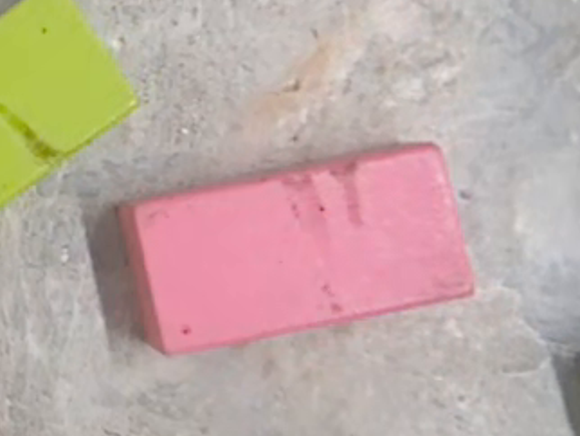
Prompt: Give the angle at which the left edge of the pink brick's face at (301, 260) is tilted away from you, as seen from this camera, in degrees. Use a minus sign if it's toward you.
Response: -20

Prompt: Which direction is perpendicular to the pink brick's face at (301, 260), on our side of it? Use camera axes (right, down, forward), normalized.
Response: (0.33, 0.06, -0.94)

